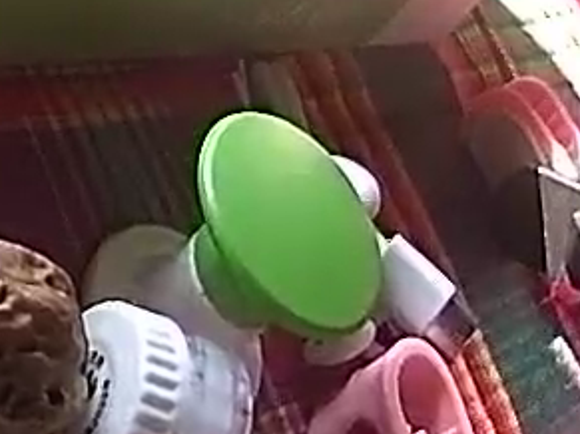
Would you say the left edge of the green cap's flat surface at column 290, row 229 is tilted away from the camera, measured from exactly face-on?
nope

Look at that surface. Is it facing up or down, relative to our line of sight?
up

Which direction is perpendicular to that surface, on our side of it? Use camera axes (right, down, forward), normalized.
(0.63, -0.53, -0.57)

